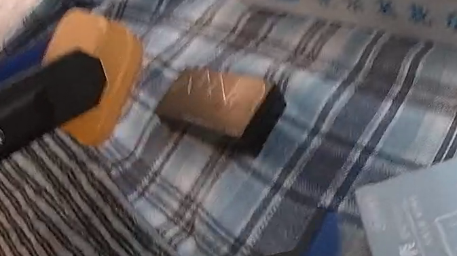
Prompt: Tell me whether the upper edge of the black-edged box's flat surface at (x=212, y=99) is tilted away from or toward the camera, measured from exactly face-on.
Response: away

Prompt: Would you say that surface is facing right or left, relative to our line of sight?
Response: left

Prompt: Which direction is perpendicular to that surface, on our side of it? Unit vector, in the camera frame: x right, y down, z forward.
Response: [-0.47, -0.56, -0.68]

